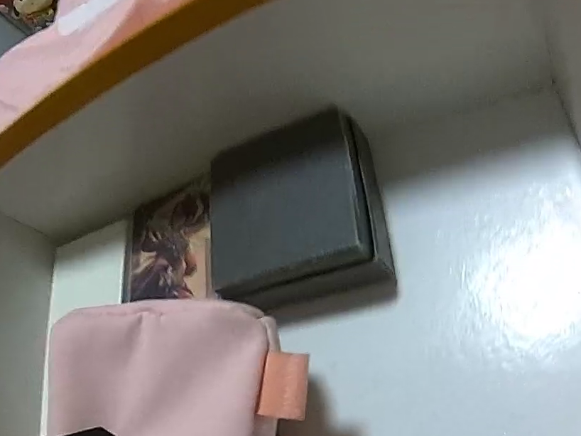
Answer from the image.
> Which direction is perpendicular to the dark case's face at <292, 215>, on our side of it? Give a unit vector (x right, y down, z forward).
(-0.46, -0.42, -0.78)
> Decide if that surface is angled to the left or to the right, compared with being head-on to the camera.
Left.
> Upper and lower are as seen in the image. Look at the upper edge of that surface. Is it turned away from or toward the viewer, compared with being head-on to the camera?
Away.
